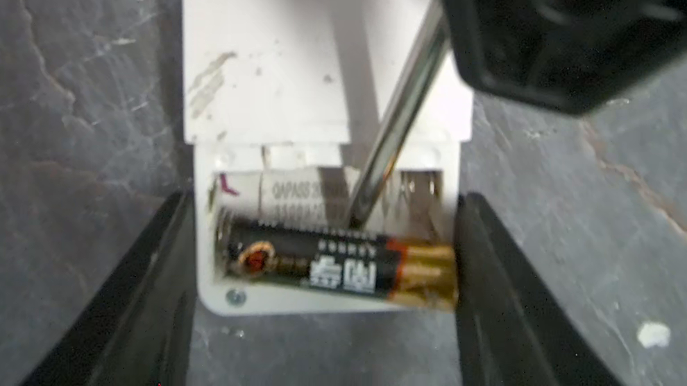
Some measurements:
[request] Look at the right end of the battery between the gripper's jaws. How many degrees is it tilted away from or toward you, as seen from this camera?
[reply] 0 degrees
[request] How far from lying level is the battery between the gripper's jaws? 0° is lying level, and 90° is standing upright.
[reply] 8 degrees
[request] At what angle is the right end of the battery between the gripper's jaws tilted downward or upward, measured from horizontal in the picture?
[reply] down by 8 degrees
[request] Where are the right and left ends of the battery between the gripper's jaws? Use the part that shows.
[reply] 457,280 and 212,245
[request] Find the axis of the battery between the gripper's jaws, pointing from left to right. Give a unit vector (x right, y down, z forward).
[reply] (0.99, 0.10, 0.02)
